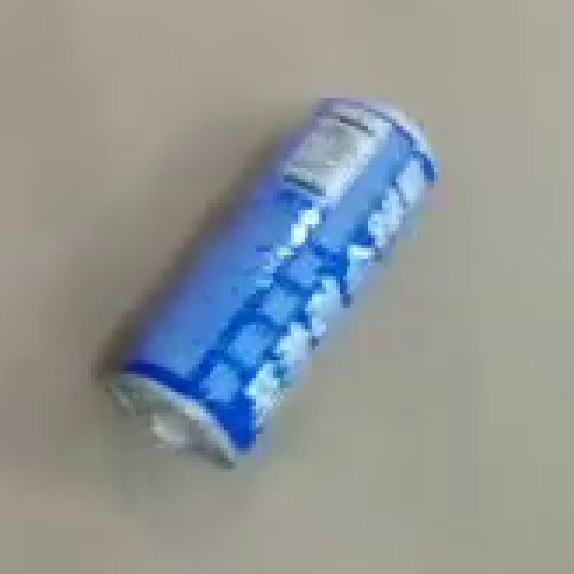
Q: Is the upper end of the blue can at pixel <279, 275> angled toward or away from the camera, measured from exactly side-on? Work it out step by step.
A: Ends: upper <396, 111>; lower <163, 439>
Axis, lower to upper (right, down, forward): (0.53, -0.76, 0.38)
Result: away from the camera
